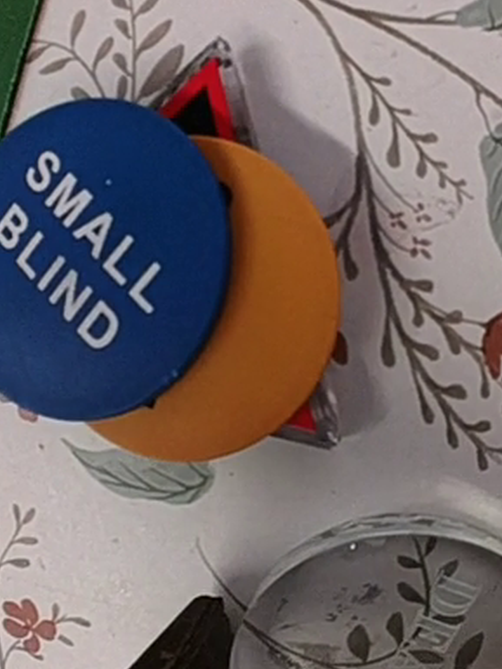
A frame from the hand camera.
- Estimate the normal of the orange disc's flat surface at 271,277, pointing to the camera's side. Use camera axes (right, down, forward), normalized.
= x=-0.10, y=-0.02, z=-0.99
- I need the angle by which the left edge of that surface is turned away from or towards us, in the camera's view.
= Away from us by 4°.
